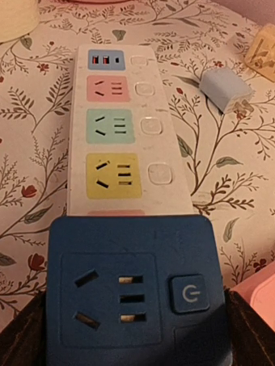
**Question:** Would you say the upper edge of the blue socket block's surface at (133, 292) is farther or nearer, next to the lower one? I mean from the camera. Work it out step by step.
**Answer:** Normal (right, down, forward): x=0.15, y=-0.52, z=-0.84
Result: Farther

